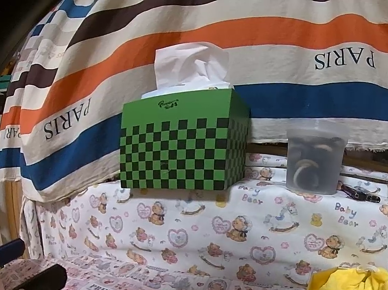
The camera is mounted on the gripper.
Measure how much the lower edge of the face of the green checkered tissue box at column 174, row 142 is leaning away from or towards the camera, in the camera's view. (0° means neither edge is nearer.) towards by 1 deg
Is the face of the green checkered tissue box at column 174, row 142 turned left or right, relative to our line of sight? left
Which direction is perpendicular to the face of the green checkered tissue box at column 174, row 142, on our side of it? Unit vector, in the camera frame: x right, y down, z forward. x=-0.40, y=-0.01, z=-0.91
